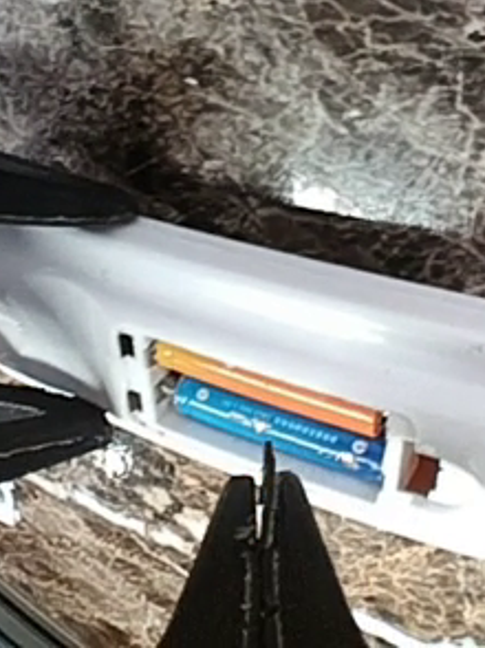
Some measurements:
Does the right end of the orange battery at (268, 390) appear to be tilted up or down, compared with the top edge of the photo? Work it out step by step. Ends: right (384, 426); left (153, 351)
Result: down
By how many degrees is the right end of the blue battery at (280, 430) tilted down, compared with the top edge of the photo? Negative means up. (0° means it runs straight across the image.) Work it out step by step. Ends: right (386, 465); left (174, 392)
Result: 19
